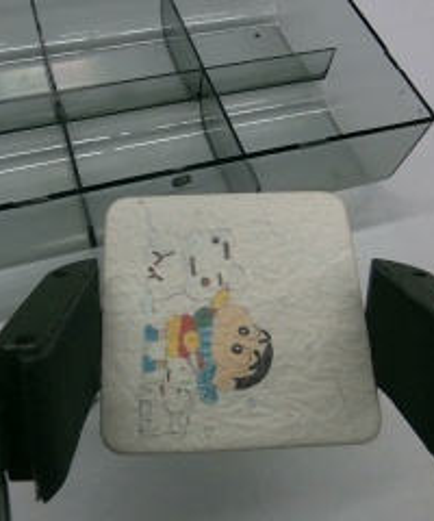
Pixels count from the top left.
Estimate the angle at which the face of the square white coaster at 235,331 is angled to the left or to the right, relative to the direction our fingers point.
to the right by 1 degree

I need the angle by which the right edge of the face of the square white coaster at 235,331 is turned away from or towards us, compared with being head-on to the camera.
away from us by 6 degrees

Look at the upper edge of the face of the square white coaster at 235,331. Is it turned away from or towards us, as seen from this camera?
away from us

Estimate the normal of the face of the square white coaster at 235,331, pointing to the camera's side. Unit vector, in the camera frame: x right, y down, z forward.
x=0.06, y=-0.34, z=-0.94

